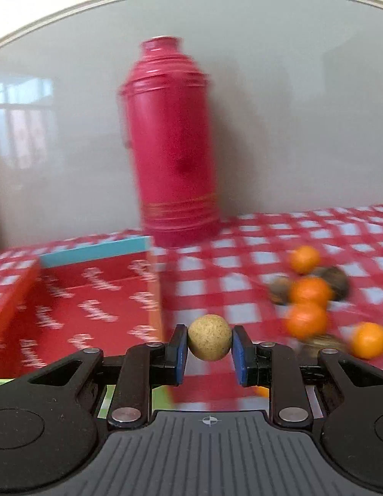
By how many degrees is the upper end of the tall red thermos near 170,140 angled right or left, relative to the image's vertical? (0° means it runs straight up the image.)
Left by 7 degrees
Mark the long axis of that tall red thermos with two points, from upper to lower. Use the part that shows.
159,36 and 183,246
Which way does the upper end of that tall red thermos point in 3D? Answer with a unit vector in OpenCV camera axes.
x=-0.12, y=-0.90, z=-0.42
